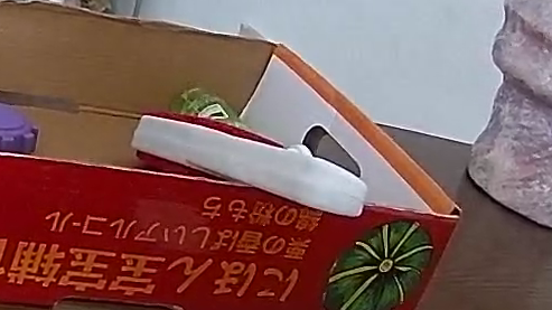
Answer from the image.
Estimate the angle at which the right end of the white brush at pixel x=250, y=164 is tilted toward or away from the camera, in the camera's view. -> 66° toward
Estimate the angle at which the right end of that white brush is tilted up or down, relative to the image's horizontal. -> 17° down
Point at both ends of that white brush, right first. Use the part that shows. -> x=365, y=201 and x=134, y=129
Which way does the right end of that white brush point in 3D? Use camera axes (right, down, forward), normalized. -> [0.46, 0.11, -0.88]
